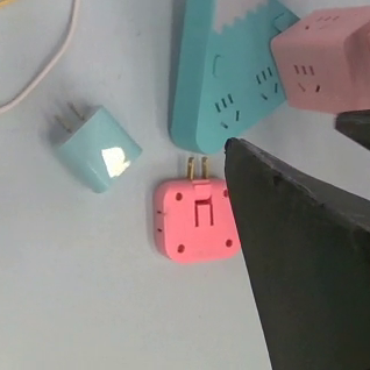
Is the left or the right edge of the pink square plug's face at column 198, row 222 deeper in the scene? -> the right edge
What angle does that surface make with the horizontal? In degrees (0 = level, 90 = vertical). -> 1 degree
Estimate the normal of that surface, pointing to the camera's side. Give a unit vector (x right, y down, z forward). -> x=0.51, y=0.05, z=-0.86
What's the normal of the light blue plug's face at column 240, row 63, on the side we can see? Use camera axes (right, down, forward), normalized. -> x=0.56, y=0.22, z=-0.80
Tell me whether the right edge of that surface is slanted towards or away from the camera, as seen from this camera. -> away from the camera
